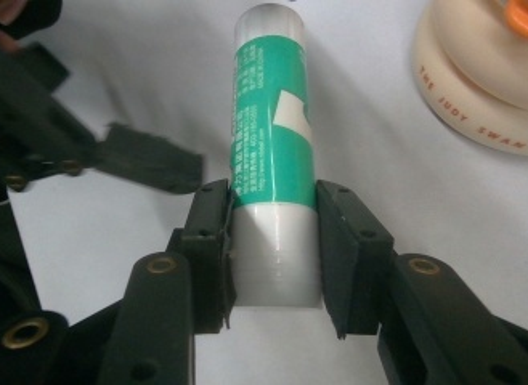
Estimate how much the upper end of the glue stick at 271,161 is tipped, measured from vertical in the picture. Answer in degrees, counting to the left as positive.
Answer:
1
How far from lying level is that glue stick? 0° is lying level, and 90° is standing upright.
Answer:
3°
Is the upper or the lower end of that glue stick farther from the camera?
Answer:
Upper
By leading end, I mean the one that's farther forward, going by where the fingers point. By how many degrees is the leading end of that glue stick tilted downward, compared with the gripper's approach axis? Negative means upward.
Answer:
-53
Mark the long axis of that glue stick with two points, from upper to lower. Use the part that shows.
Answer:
267,4 and 274,307
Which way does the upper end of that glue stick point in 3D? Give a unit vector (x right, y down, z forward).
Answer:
x=-0.01, y=-0.95, z=0.32
